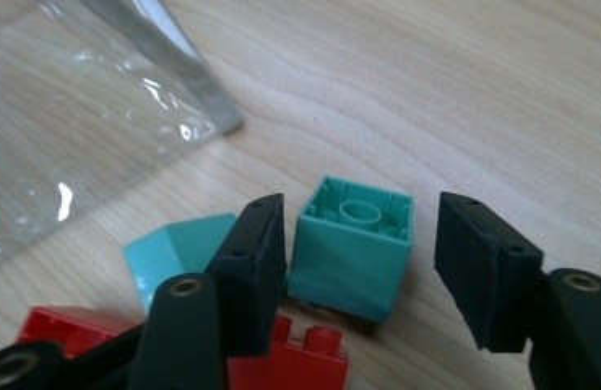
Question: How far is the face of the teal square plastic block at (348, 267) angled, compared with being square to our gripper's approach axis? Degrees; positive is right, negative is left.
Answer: -8

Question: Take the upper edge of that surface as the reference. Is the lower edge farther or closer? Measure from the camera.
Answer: farther

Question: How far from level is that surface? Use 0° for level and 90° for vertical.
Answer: 35°

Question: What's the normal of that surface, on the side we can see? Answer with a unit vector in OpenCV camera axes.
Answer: x=-0.22, y=0.30, z=-0.93

